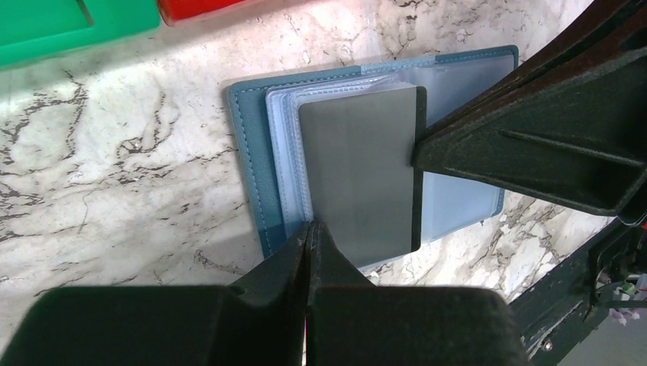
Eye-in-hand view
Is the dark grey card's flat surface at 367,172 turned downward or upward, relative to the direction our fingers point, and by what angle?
32 degrees up
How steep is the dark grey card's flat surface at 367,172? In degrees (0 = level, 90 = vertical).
16 degrees
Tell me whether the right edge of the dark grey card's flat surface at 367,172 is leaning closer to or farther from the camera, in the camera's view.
farther
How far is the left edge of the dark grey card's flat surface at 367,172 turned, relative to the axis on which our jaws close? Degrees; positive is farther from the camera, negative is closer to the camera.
-14
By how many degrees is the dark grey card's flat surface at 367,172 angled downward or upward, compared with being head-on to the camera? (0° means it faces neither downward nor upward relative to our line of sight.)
17 degrees down
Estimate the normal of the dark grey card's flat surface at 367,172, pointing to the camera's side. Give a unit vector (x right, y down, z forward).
(0.24, 0.30, -0.92)
